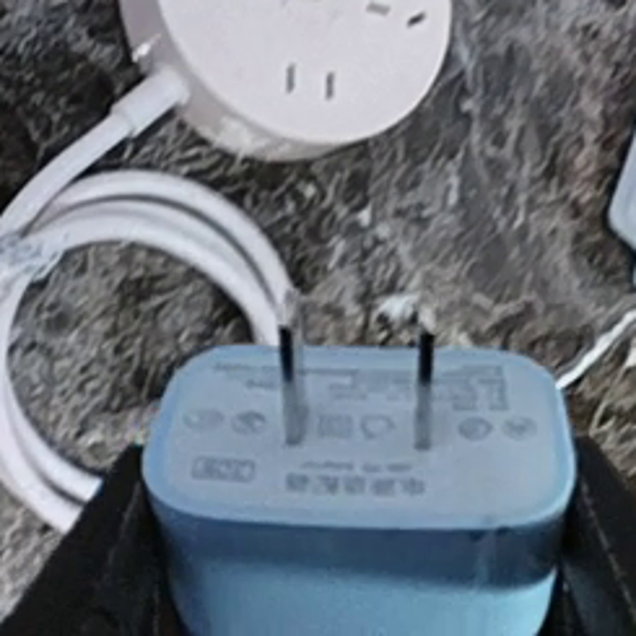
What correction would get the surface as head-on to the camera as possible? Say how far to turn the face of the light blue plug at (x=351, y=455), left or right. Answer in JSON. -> {"turn": "right", "degrees": 1}
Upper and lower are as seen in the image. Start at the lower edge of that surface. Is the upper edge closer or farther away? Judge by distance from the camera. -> farther away
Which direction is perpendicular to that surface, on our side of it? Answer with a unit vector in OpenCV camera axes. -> (-0.04, -0.76, -0.65)
